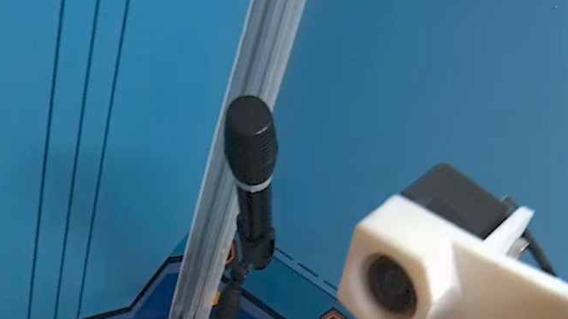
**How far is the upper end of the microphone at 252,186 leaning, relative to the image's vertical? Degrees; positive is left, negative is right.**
5

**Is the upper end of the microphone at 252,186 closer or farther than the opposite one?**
closer

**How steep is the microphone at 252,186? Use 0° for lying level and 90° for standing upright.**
44 degrees

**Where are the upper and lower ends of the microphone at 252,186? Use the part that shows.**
245,95 and 259,269

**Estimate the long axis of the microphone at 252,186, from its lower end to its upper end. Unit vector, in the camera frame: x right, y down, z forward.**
x=0.01, y=-0.57, z=-0.82

